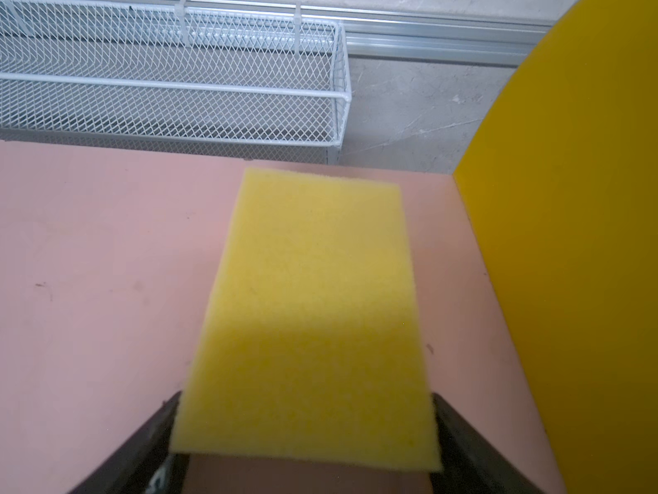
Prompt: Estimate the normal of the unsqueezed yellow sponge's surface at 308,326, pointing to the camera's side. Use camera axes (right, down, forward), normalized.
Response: x=0.12, y=-0.57, z=-0.82

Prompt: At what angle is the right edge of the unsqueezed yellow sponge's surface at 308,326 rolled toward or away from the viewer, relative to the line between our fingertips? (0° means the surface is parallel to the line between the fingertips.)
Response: 3° away

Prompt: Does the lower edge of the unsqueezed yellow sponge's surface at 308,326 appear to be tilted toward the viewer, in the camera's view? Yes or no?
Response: yes

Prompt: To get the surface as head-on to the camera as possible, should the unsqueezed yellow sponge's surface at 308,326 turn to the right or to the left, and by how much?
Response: turn it 4° left

